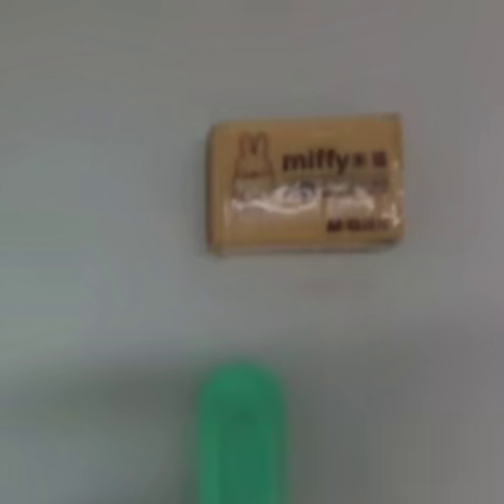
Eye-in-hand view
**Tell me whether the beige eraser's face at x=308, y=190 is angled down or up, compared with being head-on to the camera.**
Up.

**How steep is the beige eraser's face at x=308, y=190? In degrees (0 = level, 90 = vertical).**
6 degrees.

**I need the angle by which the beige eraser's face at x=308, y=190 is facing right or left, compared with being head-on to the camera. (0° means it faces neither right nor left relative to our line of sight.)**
8 degrees right.

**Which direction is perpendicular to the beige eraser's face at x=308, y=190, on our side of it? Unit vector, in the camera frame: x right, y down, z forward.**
(0.10, -0.11, -0.99)

